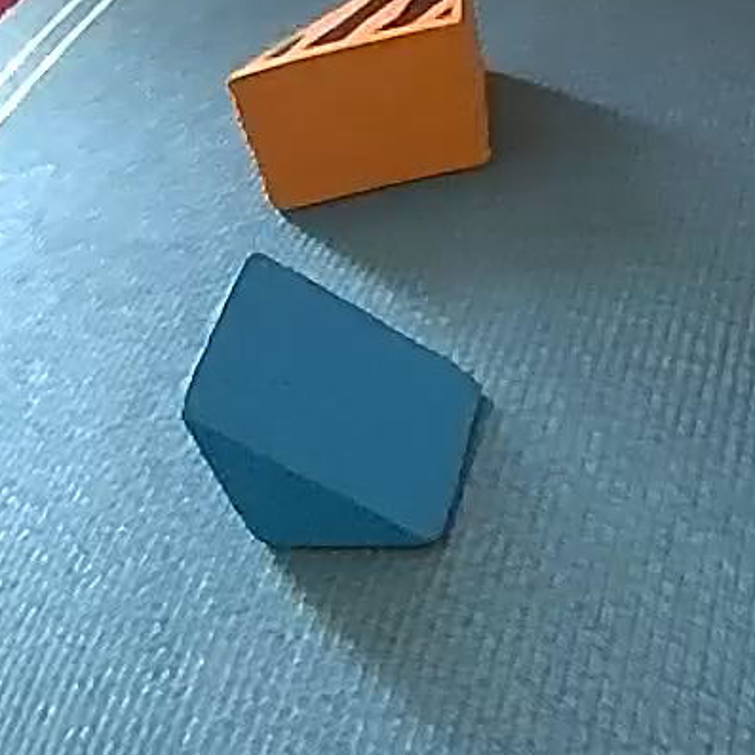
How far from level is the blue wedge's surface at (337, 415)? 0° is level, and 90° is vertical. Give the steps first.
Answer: Normal (right, down, forward): (0.46, -0.46, -0.76)
Up: (-0.27, -0.72, -0.64)
Result: 46°
